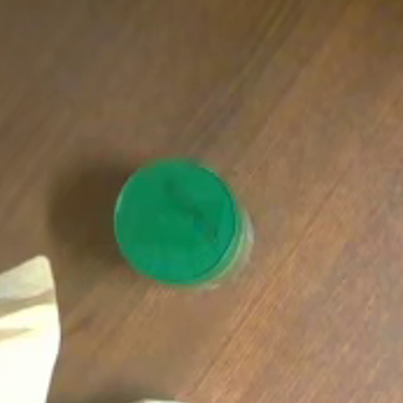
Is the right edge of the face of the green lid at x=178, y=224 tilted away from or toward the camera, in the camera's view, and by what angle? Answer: 8 deg toward the camera.
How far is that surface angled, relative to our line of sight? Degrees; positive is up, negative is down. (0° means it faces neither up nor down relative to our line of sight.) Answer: 6
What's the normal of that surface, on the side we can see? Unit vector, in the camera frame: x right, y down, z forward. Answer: (-0.11, -0.13, -0.99)
